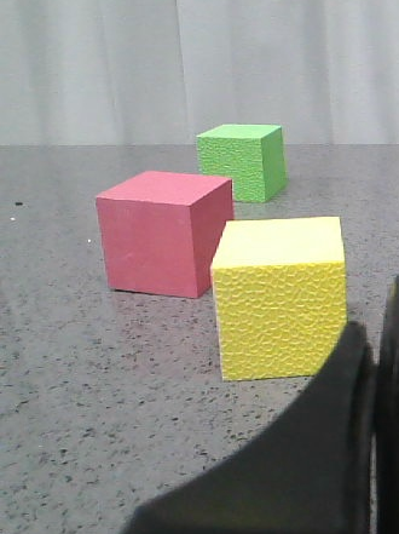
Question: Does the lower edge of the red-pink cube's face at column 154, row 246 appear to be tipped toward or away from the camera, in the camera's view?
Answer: away from the camera

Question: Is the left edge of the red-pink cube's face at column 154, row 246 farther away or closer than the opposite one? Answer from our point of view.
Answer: farther away

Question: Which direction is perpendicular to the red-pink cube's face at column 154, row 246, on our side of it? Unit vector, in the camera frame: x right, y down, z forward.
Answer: [-0.44, 0.39, -0.81]

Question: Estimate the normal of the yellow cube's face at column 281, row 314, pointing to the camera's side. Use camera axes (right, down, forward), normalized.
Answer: [-0.15, 0.39, -0.91]

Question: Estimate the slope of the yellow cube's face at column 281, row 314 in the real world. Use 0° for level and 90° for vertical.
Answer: 89 degrees

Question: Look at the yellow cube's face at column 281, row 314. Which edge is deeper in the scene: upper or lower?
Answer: the lower edge

